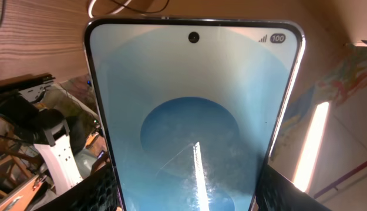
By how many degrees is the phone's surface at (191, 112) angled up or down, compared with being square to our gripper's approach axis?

0 degrees

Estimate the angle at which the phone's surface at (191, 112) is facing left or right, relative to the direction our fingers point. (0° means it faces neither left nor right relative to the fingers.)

0 degrees

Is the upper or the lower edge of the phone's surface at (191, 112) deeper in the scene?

Lower

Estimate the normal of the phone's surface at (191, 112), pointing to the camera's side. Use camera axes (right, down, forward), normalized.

(-0.03, 0.44, -0.90)

